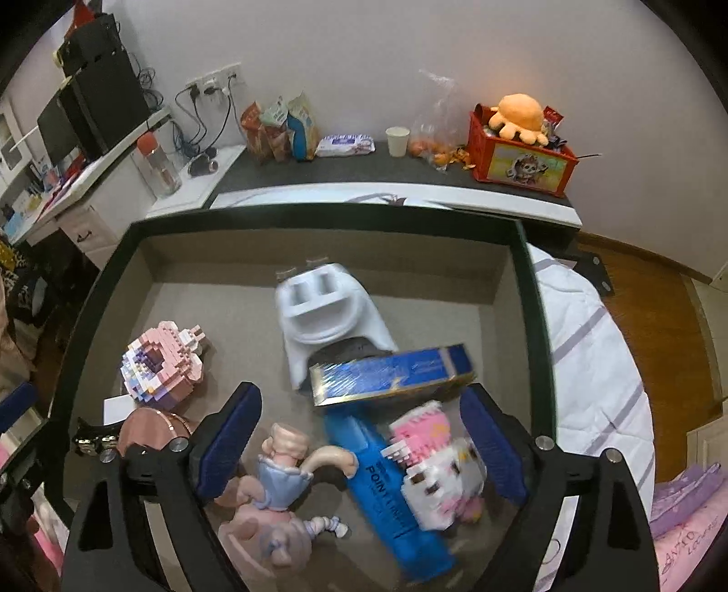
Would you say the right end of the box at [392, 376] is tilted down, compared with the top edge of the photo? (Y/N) N
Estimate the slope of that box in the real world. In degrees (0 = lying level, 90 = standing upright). 9 deg
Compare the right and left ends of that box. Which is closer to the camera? left
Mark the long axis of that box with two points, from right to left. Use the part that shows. [472, 362] and [312, 387]
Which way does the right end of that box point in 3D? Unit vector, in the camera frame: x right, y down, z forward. [0.98, -0.09, 0.17]
